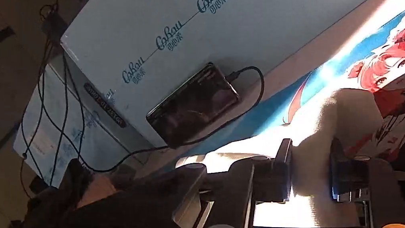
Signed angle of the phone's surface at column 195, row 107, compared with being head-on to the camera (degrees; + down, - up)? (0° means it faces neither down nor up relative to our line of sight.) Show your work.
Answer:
Normal (right, down, forward): [-0.33, 0.42, -0.84]
Result: 25
